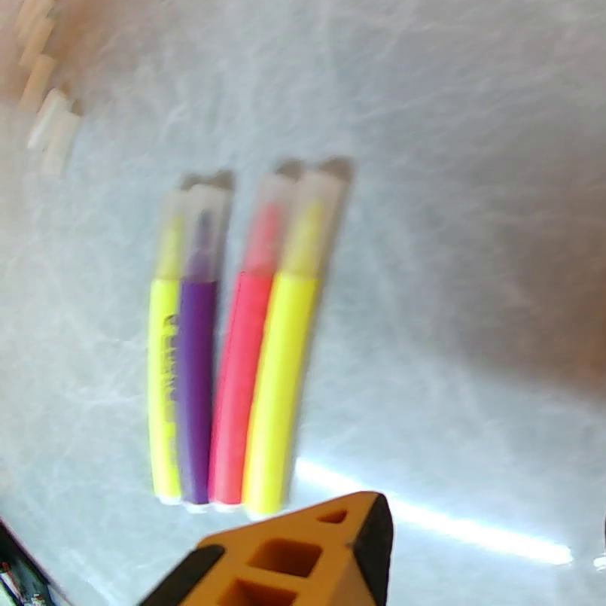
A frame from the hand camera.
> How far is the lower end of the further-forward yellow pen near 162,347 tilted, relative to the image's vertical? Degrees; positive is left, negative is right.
3
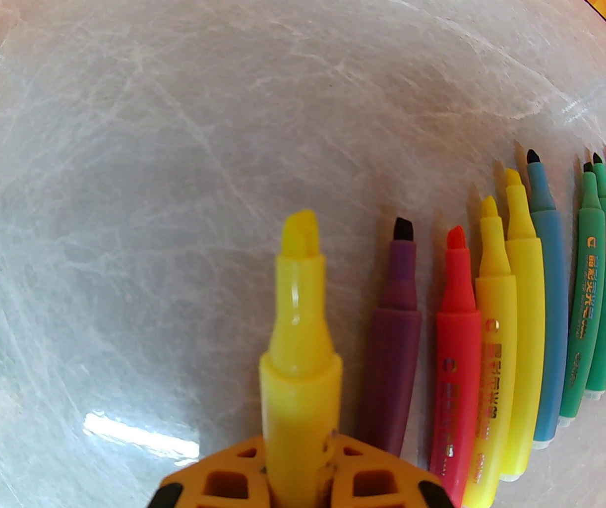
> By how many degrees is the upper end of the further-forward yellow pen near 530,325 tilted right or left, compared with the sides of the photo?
1° left
